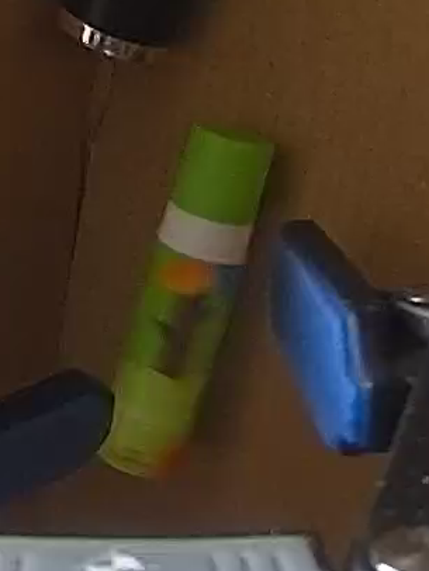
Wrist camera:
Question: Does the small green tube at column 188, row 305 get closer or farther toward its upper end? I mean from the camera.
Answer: Closer.

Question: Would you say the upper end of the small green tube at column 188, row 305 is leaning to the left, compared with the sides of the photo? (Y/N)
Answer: N

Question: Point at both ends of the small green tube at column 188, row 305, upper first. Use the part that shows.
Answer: column 234, row 130 and column 140, row 478

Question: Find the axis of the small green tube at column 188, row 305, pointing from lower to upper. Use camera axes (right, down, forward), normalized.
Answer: (0.24, -0.93, -0.28)

